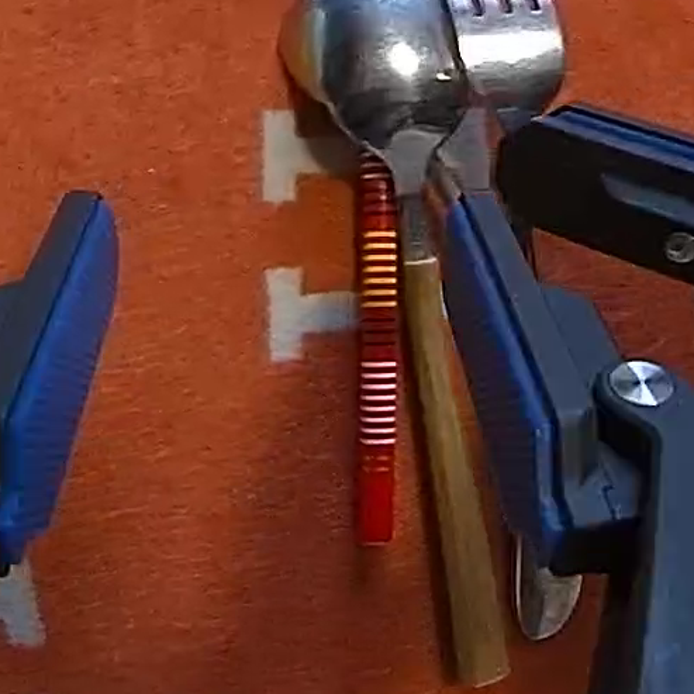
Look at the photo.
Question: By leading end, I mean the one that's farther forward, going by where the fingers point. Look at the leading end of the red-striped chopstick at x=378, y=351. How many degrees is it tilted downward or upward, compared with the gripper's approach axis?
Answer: 54° up

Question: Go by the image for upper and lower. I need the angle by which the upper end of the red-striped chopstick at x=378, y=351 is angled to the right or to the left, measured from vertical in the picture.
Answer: 1° right

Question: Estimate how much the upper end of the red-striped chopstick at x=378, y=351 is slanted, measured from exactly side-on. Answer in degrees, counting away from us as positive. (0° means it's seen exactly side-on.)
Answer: -3

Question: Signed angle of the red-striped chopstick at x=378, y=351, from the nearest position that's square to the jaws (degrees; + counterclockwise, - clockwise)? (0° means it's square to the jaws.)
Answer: -1

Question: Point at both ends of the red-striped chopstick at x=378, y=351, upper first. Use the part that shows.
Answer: x=378, y=156 and x=374, y=544

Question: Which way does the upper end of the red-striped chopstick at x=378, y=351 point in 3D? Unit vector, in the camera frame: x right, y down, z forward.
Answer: x=0.00, y=-1.00, z=-0.04

